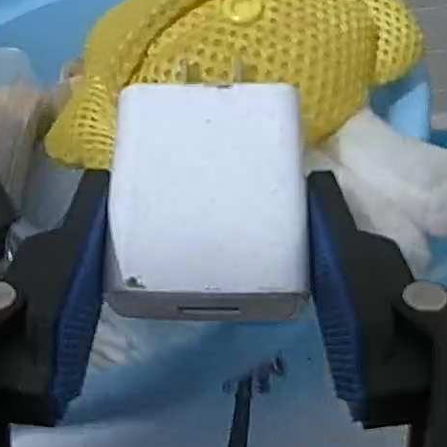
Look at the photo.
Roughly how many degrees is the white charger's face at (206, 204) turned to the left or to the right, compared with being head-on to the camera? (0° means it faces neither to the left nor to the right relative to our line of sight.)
3° to the left
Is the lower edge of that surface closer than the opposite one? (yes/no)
yes
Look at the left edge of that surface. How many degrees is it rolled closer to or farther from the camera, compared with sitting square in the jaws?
3° farther from the camera
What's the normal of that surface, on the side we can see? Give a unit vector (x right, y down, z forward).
x=-0.03, y=-0.25, z=-0.97
